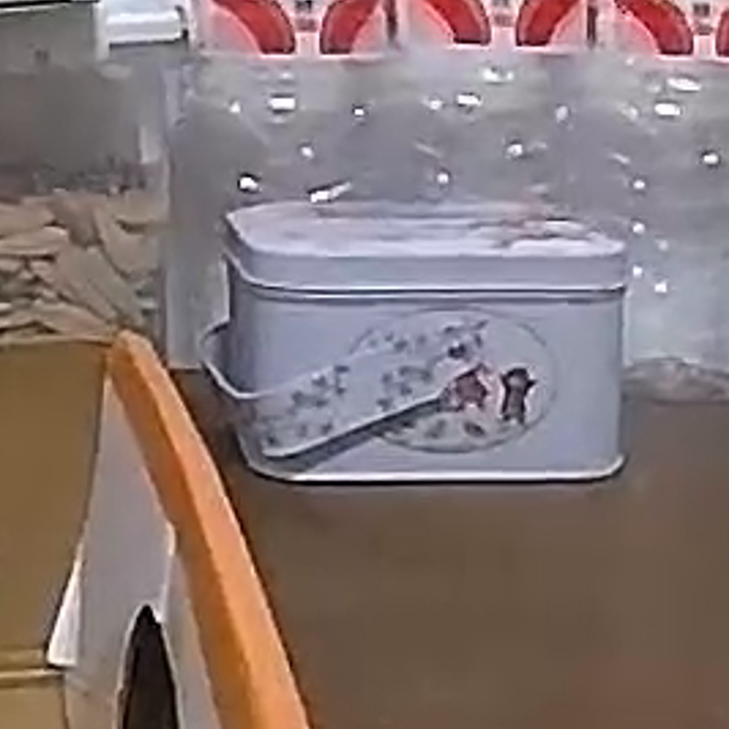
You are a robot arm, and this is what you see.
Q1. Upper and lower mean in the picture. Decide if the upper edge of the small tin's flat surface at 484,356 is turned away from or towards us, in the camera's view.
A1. Towards

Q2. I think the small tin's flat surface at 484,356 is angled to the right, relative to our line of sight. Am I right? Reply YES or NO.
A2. YES

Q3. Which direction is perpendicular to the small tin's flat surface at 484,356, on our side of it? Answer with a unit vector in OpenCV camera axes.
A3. [0.26, 0.17, -0.95]

